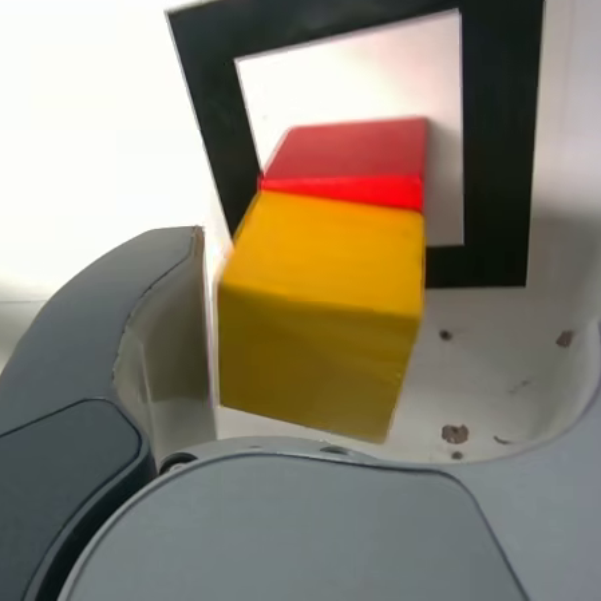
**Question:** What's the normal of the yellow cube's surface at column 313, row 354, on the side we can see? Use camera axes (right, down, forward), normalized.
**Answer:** [-0.19, 0.54, -0.82]

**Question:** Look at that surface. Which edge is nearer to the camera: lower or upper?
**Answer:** Upper

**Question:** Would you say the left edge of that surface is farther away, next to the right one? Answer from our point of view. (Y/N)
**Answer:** Y

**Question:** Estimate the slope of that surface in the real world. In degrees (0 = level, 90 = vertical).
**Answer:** 5 degrees

